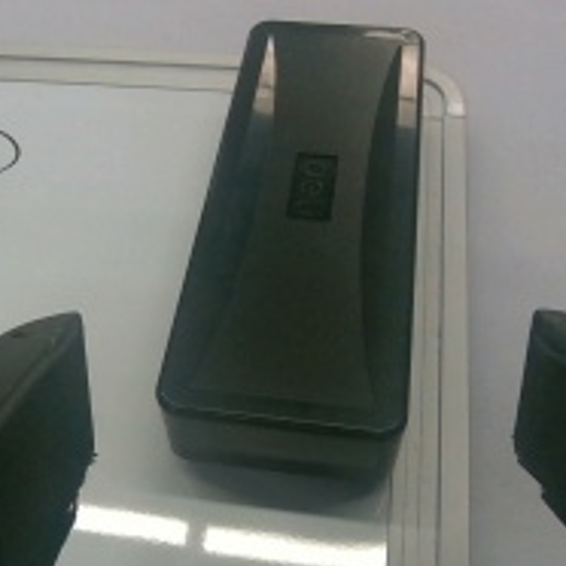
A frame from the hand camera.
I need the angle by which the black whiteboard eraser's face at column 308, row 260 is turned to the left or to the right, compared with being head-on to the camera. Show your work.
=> Normal (right, down, forward): (0.00, -0.59, -0.81)
Result: right by 2 degrees
